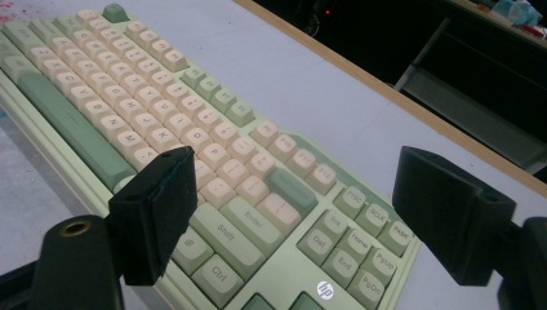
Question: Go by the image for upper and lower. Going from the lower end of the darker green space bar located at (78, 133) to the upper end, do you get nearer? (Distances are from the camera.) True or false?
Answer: False

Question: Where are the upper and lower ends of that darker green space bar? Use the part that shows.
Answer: (22, 74) and (124, 181)

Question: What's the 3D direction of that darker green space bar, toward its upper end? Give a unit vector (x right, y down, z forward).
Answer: [-0.75, -0.60, 0.27]

